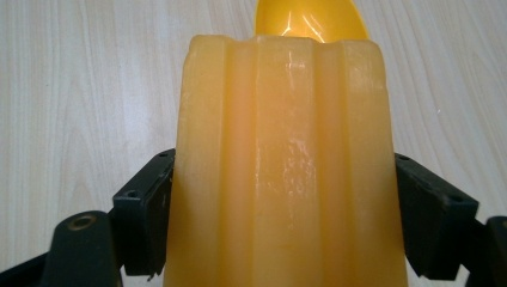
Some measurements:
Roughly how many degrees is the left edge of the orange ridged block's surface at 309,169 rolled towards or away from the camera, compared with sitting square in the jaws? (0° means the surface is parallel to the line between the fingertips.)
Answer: Towards the camera by 3 deg.
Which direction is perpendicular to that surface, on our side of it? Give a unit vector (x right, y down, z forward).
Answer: [0.06, -0.19, -0.98]
